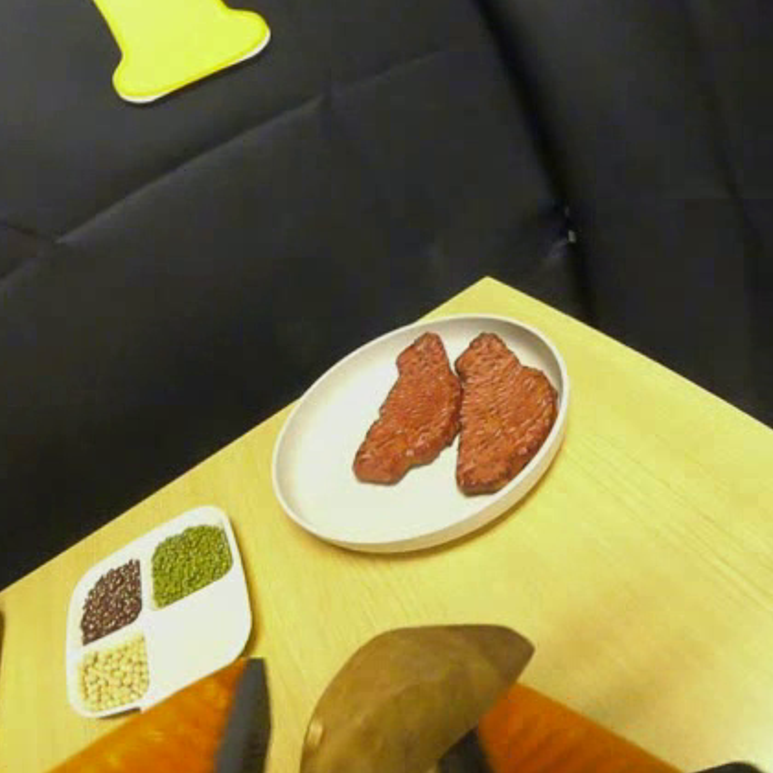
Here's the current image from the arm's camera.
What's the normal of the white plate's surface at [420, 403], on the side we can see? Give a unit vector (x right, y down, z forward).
x=-0.47, y=-0.68, z=-0.56
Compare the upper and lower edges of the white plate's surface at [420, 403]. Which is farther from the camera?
The upper edge.
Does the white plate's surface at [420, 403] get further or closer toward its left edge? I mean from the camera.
Further.
